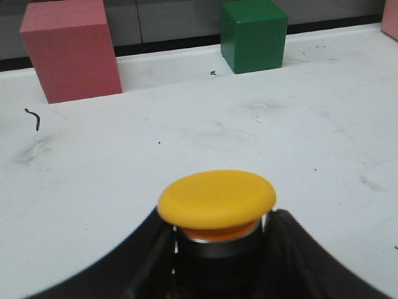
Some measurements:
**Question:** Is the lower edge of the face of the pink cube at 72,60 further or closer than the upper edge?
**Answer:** Further

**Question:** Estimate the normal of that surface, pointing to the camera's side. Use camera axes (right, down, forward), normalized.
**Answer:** [0.24, 0.64, -0.73]

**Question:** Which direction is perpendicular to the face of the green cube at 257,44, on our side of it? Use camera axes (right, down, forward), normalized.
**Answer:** [0.20, 0.63, -0.75]

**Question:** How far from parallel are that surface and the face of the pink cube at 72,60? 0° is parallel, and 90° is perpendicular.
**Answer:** 2 degrees

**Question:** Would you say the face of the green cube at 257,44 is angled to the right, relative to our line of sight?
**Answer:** Yes

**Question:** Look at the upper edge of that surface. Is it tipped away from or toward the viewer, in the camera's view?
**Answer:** Toward

